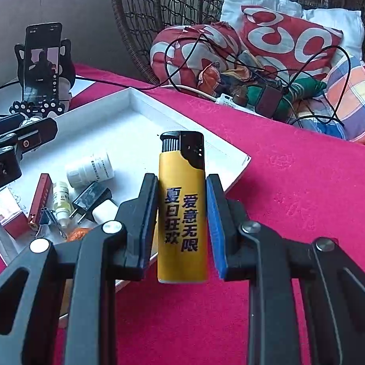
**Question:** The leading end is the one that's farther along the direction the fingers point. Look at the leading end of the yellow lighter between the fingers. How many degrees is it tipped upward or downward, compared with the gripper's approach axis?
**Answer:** 44° upward.

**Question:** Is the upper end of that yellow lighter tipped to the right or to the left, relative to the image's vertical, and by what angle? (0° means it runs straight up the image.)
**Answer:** 2° to the left.

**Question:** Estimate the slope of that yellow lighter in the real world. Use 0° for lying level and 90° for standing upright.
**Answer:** 24°.

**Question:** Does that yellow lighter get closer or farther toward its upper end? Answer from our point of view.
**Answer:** Farther.

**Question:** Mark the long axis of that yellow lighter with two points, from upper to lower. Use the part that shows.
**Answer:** <180, 131> and <184, 284>

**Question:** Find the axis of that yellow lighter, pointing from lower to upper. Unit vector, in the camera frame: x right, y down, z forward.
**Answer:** (-0.03, -0.96, 0.27)

